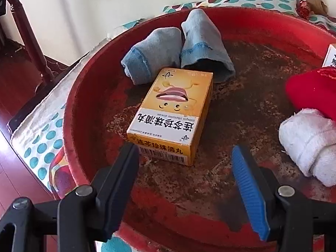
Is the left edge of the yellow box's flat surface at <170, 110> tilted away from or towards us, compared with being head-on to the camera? Away from us
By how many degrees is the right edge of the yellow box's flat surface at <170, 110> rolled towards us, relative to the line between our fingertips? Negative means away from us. 5
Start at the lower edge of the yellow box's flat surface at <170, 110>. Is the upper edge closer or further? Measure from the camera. Further
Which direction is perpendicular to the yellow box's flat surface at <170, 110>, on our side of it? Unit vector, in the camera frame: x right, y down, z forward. (-0.12, -0.63, -0.77)
